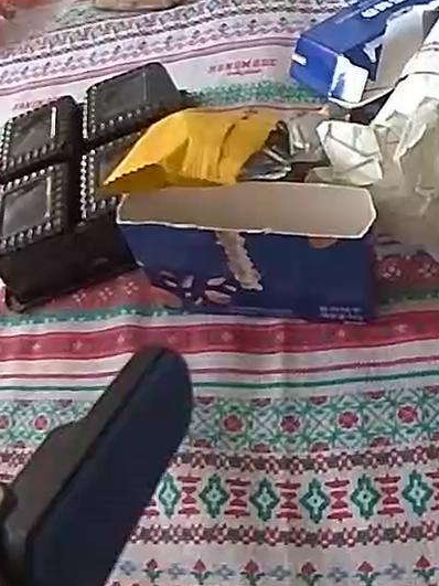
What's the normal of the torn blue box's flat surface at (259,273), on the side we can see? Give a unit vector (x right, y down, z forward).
(-0.24, 0.83, -0.51)
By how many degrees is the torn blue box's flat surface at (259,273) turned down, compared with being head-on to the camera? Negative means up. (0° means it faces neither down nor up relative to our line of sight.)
56
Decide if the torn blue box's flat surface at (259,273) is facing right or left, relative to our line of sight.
left
